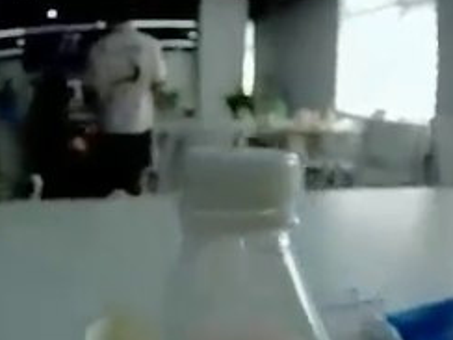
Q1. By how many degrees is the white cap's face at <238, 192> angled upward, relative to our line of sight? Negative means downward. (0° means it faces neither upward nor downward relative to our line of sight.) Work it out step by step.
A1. Normal (right, down, forward): (-0.07, 0.01, -1.00)
Result: -4

